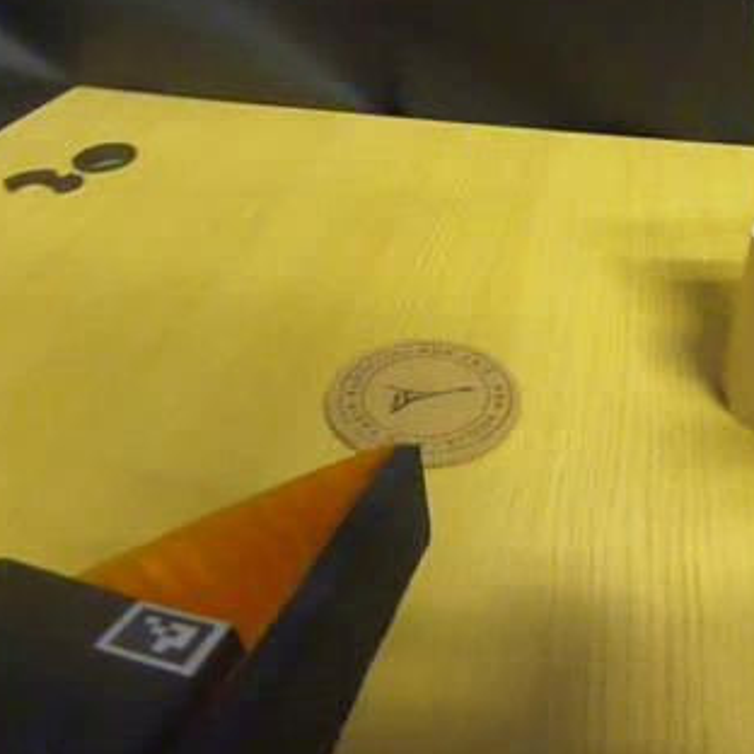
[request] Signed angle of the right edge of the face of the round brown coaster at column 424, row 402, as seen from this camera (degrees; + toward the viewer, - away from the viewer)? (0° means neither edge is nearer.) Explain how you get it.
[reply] Normal (right, down, forward): x=-0.09, y=-0.71, z=-0.70
Result: 4
